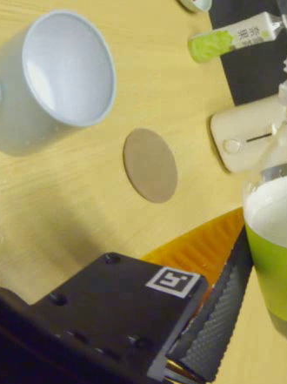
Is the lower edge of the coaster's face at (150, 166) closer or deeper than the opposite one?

Closer.

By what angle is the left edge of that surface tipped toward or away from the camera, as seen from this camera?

Toward by 52°.

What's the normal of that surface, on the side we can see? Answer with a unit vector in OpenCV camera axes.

[0.75, -0.17, -0.64]

